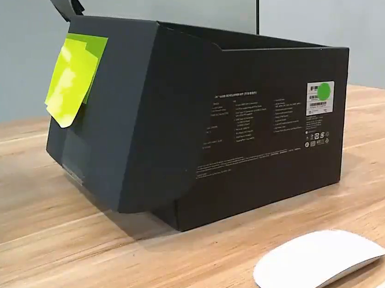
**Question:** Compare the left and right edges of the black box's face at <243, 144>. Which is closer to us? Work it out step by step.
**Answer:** Normal (right, down, forward): x=0.47, y=0.20, z=-0.86
Result: left

